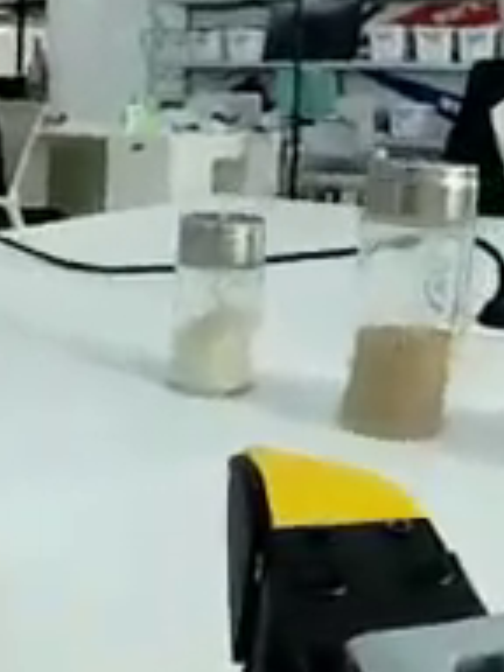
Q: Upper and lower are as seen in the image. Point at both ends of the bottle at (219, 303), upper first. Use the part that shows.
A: (226, 211) and (210, 394)
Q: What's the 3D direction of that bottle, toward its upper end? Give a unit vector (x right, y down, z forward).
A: [0.09, -0.96, -0.25]
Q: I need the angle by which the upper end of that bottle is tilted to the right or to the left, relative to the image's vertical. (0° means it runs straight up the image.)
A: 5 deg right.
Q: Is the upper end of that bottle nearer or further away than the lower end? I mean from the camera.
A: Nearer.
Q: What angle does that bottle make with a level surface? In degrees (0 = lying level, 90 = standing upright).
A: 87 deg.
